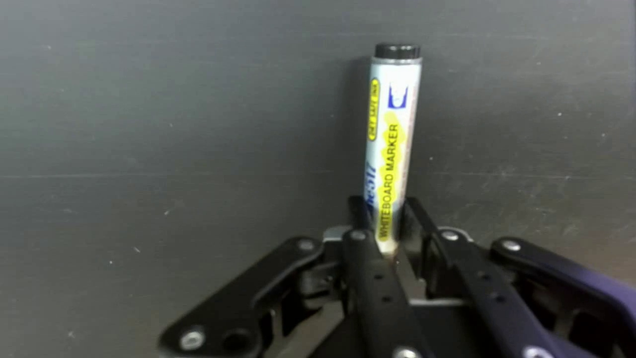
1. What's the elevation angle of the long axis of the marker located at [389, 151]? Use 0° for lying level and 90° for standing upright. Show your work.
Ends: upper [398, 43]; lower [381, 253]
Axis, lower to upper (right, down, forward): x=-0.01, y=-0.90, z=-0.43
Up: x=0.06, y=0.45, z=-0.89
Result: 1°
